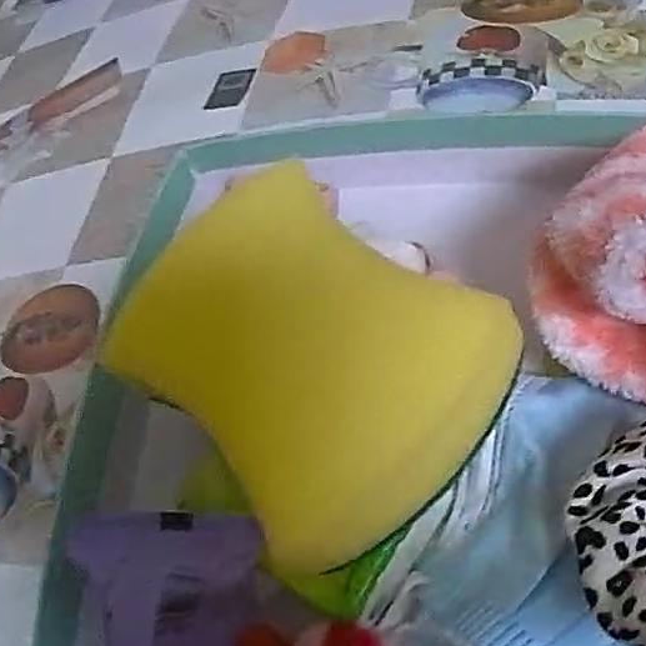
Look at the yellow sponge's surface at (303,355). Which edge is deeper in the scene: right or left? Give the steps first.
Normal (right, down, forward): x=-0.36, y=-0.45, z=-0.82
Result: left
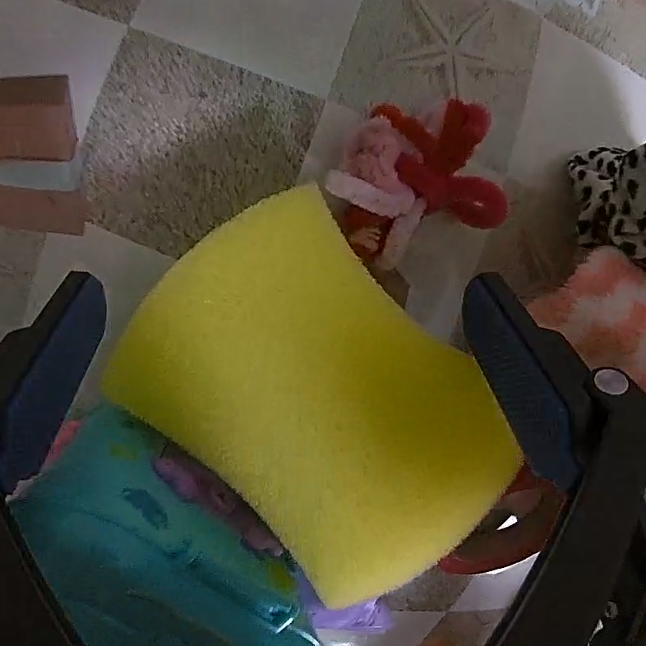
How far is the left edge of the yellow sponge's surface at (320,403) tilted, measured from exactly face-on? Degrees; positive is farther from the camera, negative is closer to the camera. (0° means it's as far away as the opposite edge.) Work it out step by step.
Normal (right, down, forward): x=0.01, y=-0.08, z=-1.00
Result: 0
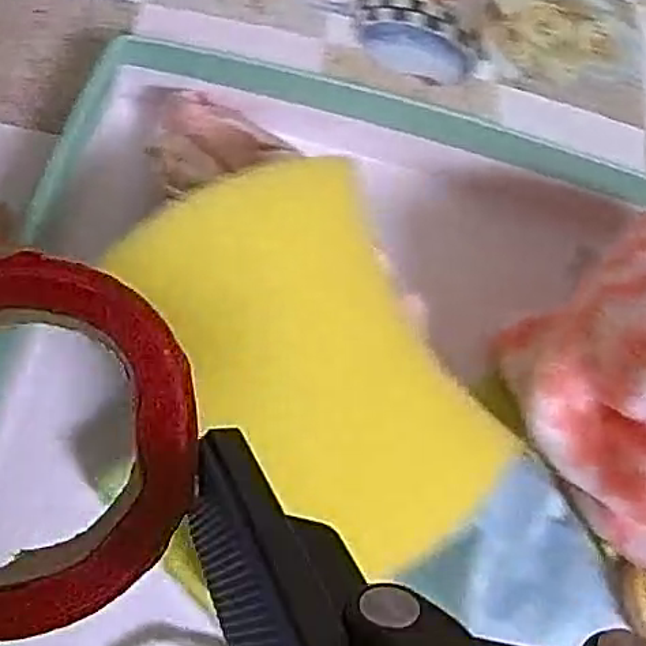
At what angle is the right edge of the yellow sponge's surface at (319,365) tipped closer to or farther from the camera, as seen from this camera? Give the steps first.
Normal (right, down, forward): x=0.17, y=-0.26, z=-0.95
Result: farther by 10 degrees
